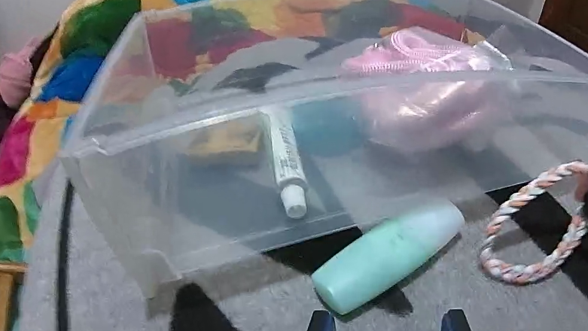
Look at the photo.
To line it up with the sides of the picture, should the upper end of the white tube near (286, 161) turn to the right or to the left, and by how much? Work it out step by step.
Ends: upper (275, 105); lower (298, 218)
Result: turn it right by 12°

